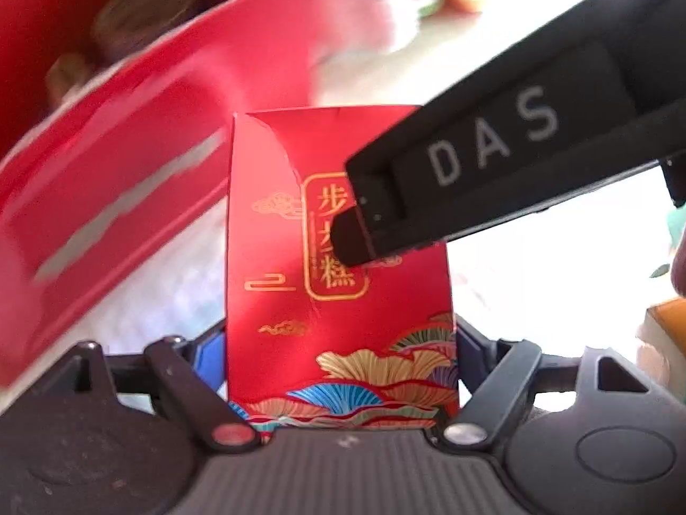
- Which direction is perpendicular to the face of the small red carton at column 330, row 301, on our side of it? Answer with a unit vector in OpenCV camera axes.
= x=0.00, y=-0.20, z=-0.98
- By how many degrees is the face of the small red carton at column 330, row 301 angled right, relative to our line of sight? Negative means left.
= -2
